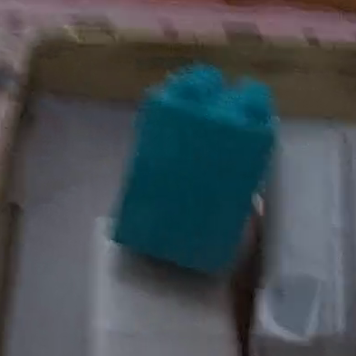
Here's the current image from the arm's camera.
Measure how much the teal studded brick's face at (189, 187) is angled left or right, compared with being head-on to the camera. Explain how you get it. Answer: Normal (right, down, forward): [-0.14, 0.30, -0.94]
Result: 8° left
